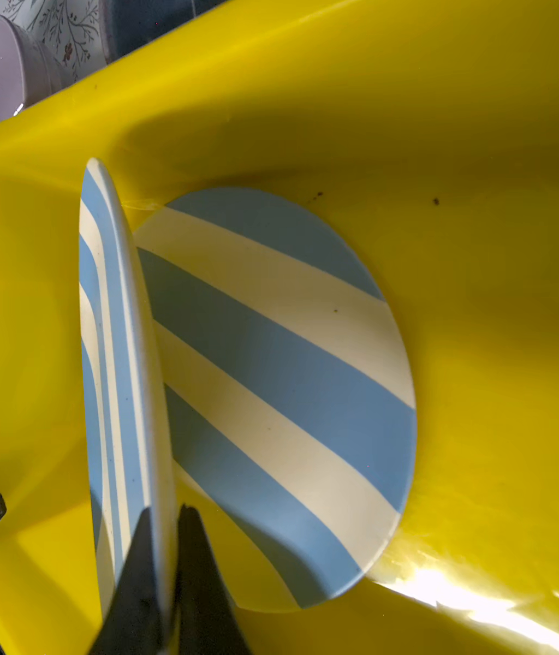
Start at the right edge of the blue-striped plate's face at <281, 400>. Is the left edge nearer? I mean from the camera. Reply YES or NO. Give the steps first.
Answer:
Normal (right, down, forward): (-0.49, 0.05, -0.87)
Result: NO
